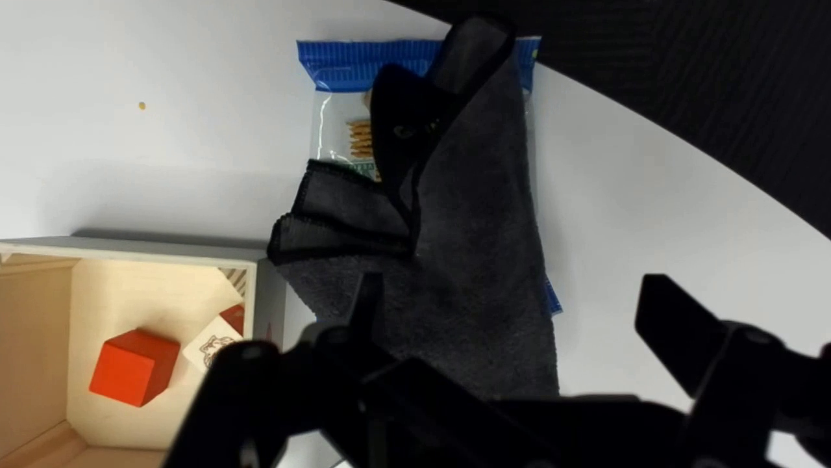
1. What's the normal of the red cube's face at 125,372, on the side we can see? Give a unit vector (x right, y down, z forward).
[0.07, 0.07, -1.00]
